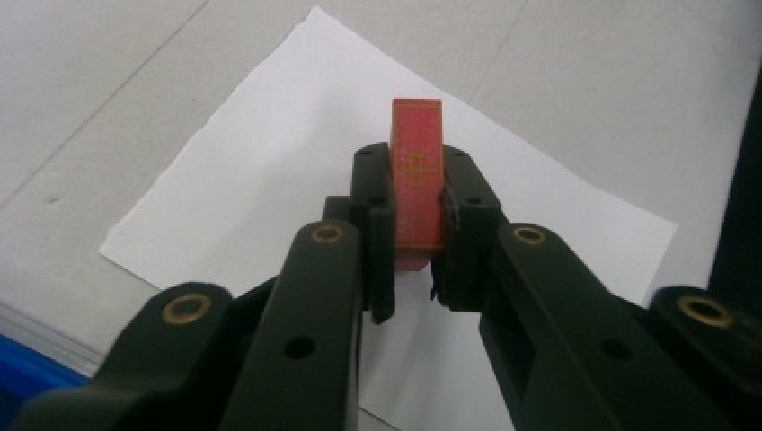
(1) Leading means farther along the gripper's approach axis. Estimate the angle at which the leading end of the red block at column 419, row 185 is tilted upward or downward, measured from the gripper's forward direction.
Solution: up by 58°
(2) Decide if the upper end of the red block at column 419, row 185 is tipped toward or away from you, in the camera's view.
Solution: away
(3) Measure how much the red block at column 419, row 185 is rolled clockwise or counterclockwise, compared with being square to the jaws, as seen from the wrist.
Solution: 0°
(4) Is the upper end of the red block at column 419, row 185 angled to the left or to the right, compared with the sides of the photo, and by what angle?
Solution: left by 2°
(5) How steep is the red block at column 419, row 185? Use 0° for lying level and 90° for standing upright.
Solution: 1°
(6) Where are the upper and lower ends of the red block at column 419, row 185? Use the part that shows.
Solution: column 416, row 98 and column 421, row 270
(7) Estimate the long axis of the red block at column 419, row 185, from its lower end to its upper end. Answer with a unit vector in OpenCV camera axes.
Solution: [0.00, -0.97, 0.25]
